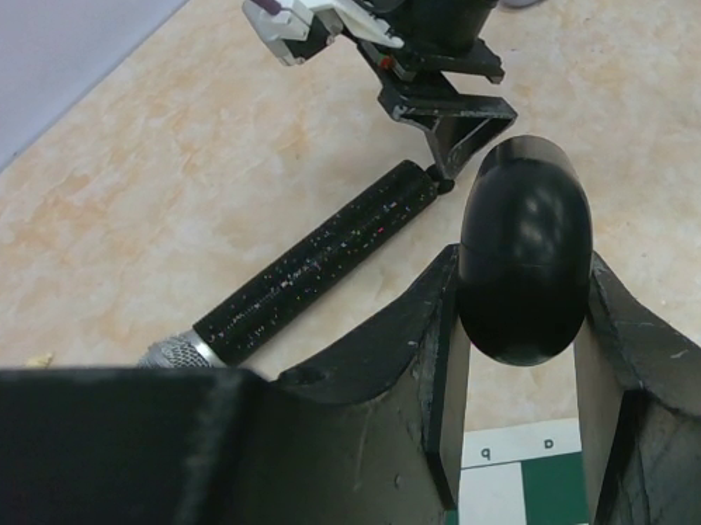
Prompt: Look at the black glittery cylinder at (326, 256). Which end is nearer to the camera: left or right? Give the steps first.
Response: Ends: right (425, 170); left (214, 352)
Axis, left to right (right, down, forward): (0.73, -0.66, 0.19)
Result: the left end

